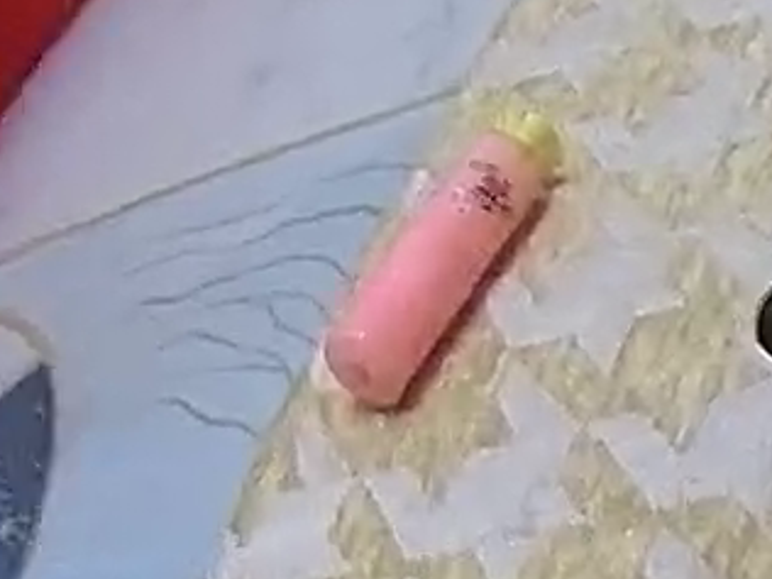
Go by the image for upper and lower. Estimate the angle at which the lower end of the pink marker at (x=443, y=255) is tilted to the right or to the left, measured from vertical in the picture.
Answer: 36 deg left.
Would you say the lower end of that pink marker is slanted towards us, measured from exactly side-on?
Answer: Yes.
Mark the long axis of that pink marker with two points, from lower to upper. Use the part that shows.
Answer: (x=346, y=392) and (x=545, y=122)
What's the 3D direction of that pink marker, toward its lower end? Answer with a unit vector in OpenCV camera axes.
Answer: (-0.57, 0.69, -0.44)
